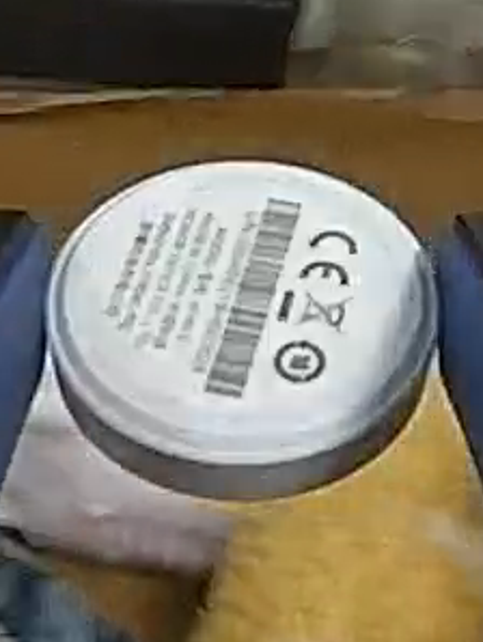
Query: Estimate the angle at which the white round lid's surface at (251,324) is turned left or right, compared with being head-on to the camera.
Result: 3° left.
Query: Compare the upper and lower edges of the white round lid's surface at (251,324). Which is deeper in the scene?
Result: Upper.
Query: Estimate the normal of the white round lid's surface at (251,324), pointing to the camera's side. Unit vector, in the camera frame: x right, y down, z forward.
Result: x=-0.05, y=-0.59, z=-0.80
